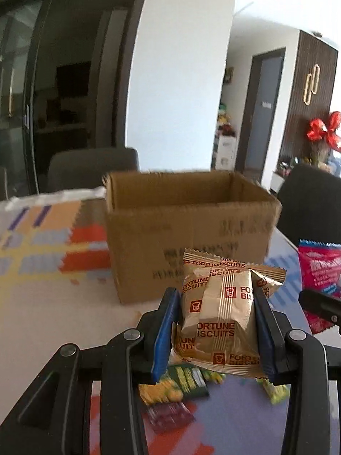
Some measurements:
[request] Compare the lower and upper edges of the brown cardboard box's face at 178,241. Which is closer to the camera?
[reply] Upper.
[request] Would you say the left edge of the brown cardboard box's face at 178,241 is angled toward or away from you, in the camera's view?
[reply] Toward.
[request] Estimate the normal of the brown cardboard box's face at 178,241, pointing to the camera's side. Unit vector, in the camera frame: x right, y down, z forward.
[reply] x=0.21, y=0.52, z=-0.83
